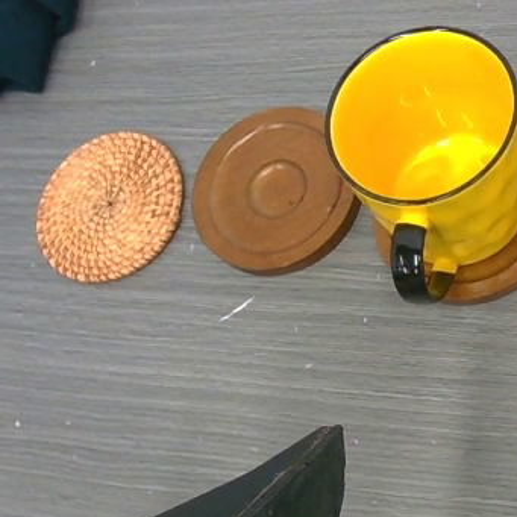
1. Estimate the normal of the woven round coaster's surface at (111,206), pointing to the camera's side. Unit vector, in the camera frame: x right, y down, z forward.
(-0.47, -0.37, -0.80)
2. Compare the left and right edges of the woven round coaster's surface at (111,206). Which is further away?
left
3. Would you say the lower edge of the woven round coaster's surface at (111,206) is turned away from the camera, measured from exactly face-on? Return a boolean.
false
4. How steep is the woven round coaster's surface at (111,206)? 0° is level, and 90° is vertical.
1°
